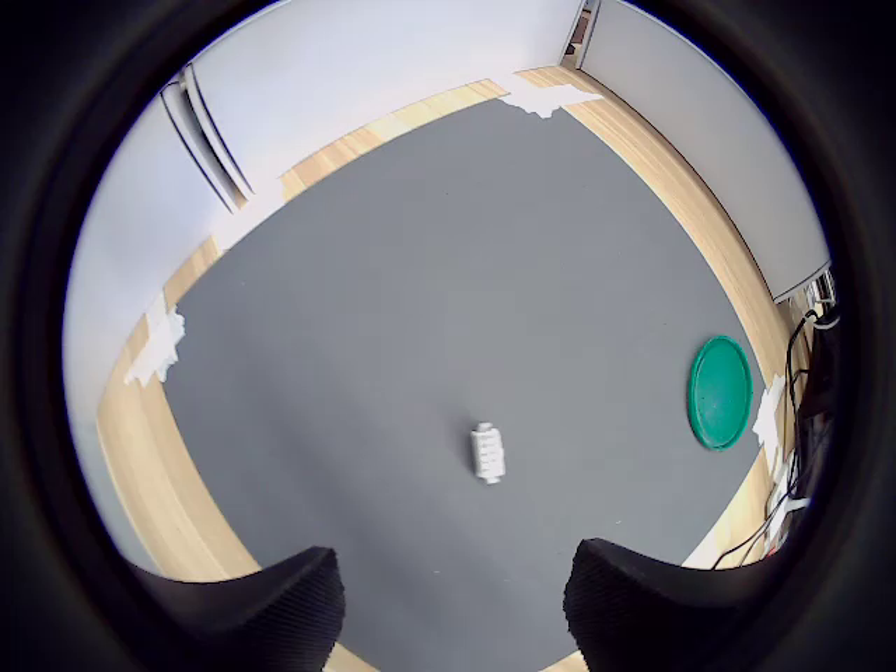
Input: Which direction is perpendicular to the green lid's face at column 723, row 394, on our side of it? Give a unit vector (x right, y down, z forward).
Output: x=0.03, y=-0.24, z=-0.97
